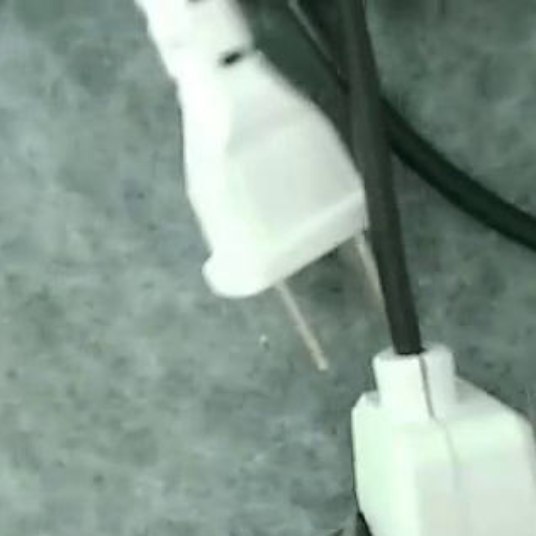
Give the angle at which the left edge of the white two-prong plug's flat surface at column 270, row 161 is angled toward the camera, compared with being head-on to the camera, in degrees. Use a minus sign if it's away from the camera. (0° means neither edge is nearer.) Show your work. Normal (right, down, forward): [0.11, 0.00, -0.99]
Result: 7
